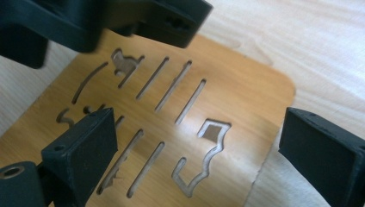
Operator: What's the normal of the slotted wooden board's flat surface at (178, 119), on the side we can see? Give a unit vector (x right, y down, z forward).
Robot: x=-0.04, y=-0.33, z=-0.94
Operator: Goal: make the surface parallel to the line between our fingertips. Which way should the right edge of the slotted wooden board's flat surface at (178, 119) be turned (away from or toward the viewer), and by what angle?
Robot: turn it 3° away from the viewer
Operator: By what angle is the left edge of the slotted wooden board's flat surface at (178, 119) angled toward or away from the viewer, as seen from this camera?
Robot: 4° away from the viewer
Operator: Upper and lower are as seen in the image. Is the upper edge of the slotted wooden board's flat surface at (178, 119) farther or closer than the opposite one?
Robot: farther
